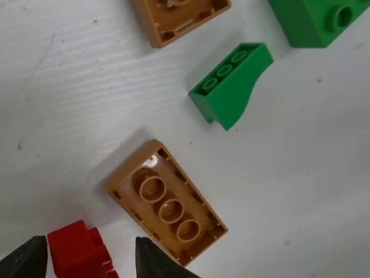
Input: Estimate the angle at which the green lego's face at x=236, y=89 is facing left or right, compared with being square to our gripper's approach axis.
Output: right by 14 degrees
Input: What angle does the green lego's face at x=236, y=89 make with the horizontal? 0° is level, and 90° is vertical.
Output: 2 degrees
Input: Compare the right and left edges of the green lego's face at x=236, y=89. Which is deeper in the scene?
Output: right
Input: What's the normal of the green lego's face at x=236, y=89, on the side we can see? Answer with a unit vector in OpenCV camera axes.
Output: (0.44, 0.21, -0.88)
